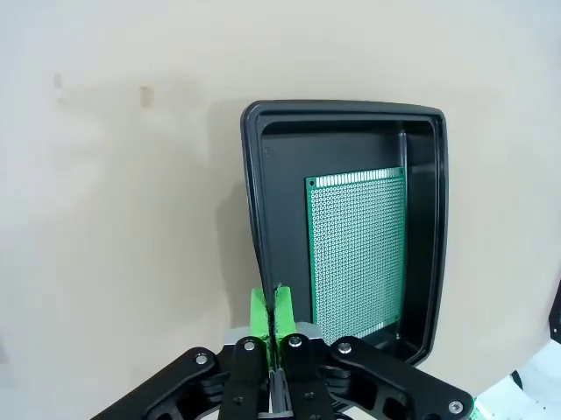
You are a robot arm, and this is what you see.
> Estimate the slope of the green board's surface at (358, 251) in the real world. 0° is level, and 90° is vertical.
5 degrees
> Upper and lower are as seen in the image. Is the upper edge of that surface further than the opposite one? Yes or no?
no
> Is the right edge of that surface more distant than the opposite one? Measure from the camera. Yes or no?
yes
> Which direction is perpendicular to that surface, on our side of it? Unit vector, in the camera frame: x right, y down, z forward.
x=0.36, y=0.20, z=-0.91
